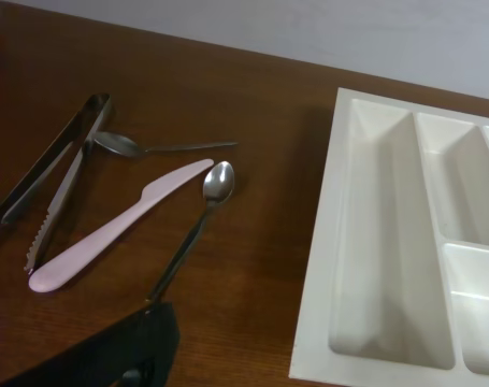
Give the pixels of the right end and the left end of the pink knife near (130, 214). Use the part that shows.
(206, 153) and (35, 290)
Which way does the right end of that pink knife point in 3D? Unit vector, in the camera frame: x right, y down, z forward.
x=0.51, y=-0.57, z=0.64
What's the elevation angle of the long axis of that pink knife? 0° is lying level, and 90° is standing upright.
1°.
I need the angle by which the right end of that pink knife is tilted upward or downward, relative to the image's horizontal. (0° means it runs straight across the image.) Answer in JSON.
{"direction": "up", "degrees": 39}
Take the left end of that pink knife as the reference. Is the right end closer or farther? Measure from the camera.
Farther.
